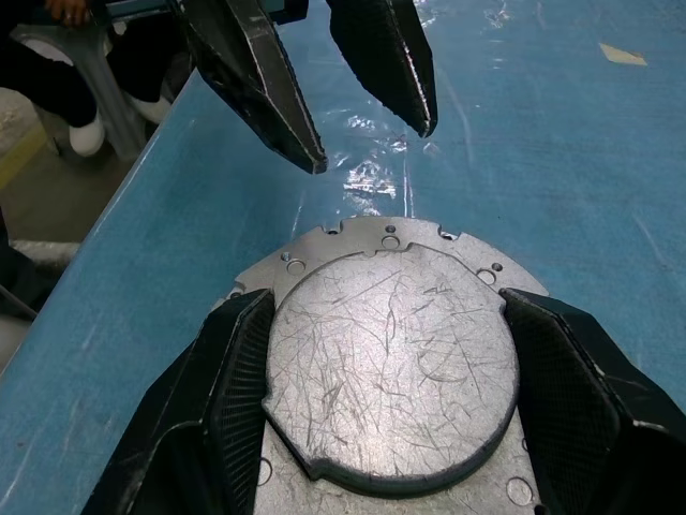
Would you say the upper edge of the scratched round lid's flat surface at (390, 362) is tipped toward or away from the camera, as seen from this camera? away from the camera
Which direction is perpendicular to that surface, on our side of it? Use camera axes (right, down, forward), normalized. [0.00, -0.68, -0.74]
